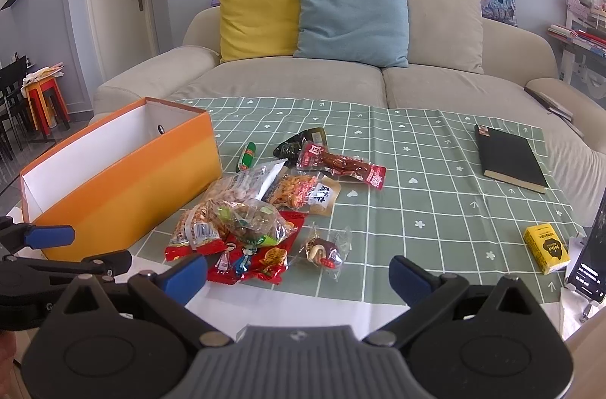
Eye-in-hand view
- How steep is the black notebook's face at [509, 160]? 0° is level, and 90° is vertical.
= 2 degrees
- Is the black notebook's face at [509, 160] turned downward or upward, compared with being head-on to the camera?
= up
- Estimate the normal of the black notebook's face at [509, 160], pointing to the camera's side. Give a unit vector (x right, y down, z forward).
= (-0.05, -0.76, -0.65)
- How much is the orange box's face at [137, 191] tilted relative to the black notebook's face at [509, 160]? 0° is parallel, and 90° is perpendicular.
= 89 degrees
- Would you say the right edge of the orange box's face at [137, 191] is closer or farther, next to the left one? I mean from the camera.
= farther
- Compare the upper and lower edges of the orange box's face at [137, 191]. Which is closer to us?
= upper
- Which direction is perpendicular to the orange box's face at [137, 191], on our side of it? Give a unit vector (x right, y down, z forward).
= (0.83, 0.34, -0.45)
